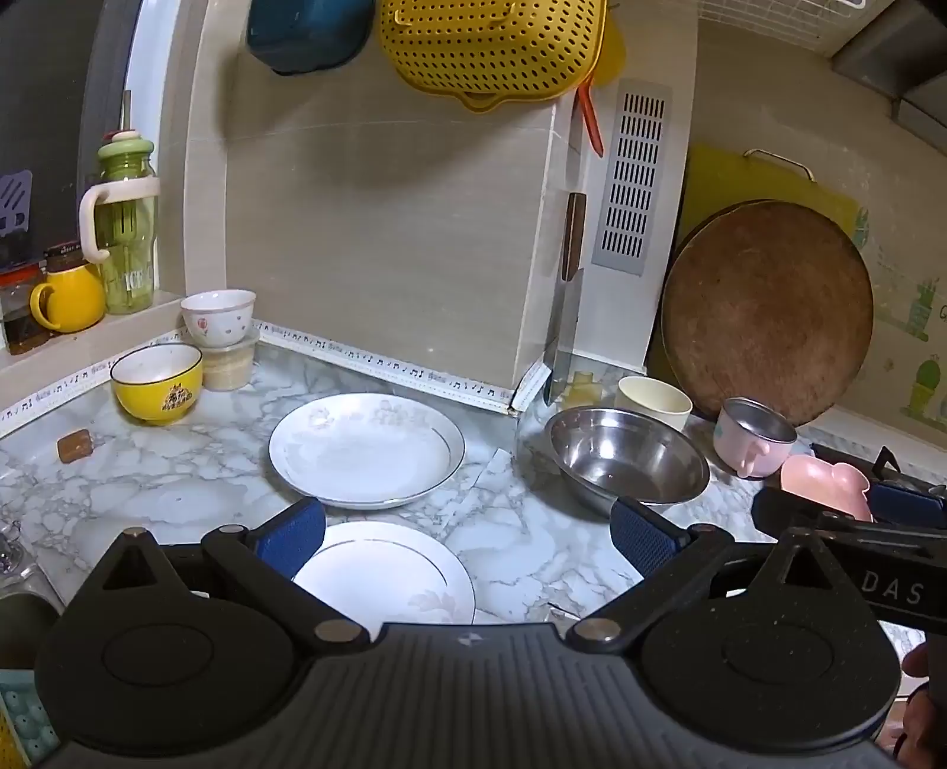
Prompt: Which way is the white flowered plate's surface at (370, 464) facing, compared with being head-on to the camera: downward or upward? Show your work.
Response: Normal (right, down, forward): x=0.15, y=-0.89, z=-0.43
Result: Up.

